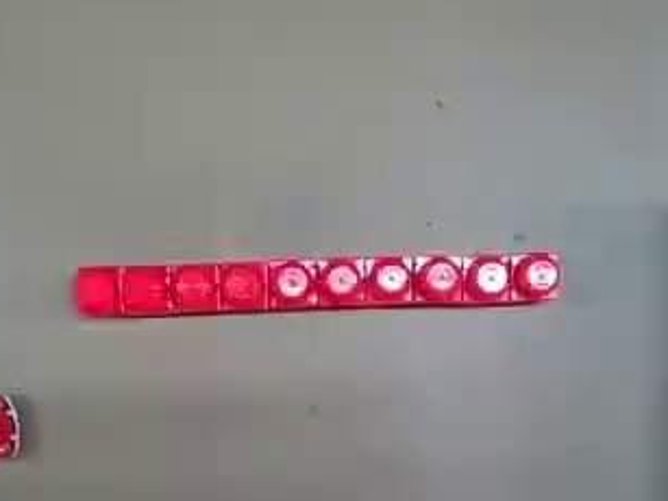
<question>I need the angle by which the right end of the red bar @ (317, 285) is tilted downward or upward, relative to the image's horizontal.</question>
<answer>upward by 1 degree</answer>
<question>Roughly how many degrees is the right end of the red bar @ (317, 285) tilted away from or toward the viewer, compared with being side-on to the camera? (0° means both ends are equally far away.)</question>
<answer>0 degrees</answer>
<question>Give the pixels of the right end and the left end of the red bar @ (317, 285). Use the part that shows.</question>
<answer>(560, 279) and (74, 291)</answer>
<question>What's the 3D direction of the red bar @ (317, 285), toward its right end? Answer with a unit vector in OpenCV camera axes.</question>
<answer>x=1.00, y=-0.02, z=0.02</answer>
